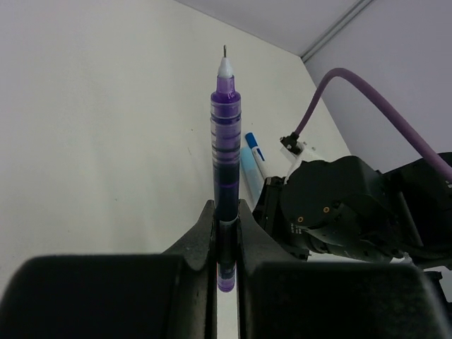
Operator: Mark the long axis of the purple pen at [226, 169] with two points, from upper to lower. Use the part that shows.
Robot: [226, 46] and [227, 291]
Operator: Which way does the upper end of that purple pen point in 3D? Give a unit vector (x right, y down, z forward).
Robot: (0.00, -0.83, -0.55)
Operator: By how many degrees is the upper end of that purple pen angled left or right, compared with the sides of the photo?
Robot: 0 degrees.
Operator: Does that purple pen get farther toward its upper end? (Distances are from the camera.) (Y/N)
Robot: N
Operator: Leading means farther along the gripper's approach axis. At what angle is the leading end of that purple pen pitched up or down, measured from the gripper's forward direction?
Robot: 73 degrees up.
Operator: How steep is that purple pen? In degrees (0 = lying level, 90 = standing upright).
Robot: 49 degrees.
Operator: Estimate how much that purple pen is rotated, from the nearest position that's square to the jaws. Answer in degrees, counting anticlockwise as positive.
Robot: -1
